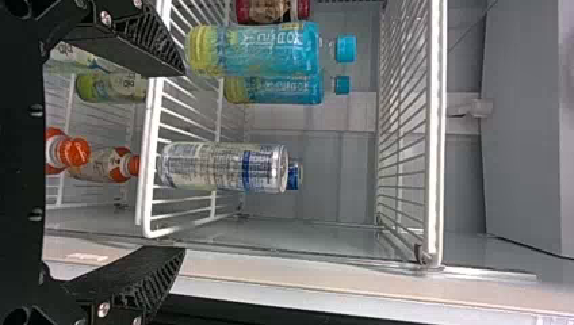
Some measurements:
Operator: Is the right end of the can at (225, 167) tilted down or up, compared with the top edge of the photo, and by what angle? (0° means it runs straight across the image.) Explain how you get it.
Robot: Ends: right (287, 169); left (157, 165)
Result: 2° down
